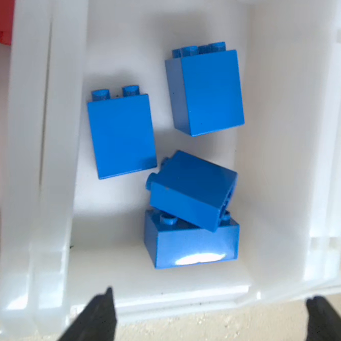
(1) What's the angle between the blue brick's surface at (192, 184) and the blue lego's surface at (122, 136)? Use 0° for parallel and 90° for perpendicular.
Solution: 56°.
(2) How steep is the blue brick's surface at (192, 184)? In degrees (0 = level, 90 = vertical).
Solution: 56°.
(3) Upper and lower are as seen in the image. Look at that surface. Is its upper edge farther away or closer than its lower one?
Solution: Farther away.
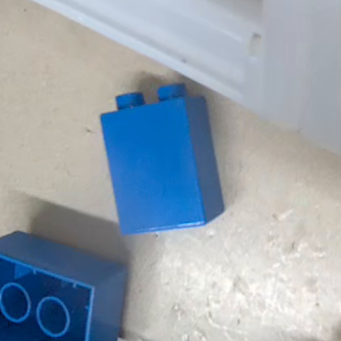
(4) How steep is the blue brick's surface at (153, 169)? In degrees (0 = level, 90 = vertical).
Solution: 1°.
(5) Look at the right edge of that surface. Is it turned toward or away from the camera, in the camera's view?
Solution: Toward the camera.
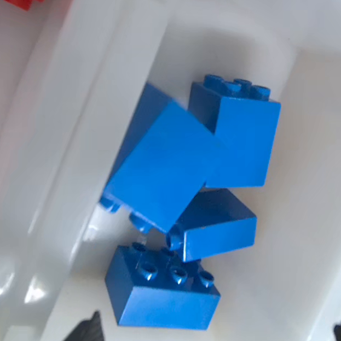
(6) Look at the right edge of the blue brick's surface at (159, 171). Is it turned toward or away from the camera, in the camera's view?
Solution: Away from the camera.
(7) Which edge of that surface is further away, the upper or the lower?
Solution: The lower edge.
